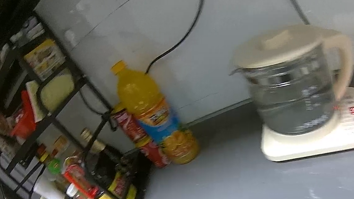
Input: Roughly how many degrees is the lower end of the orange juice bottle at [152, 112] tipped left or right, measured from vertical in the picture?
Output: right by 36 degrees
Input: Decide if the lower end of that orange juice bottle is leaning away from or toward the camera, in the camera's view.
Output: away from the camera
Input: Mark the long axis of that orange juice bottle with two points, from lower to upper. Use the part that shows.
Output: [189, 161] and [117, 62]
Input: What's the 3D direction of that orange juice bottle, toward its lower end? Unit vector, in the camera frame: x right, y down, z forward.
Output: [0.54, 0.80, 0.25]
